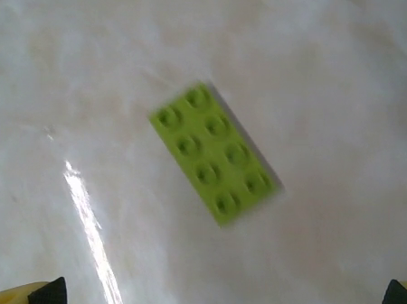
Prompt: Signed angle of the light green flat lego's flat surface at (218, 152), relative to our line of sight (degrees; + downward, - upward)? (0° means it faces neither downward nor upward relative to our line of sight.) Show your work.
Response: Normal (right, down, forward): x=-0.08, y=-0.18, z=-0.98
Result: -10

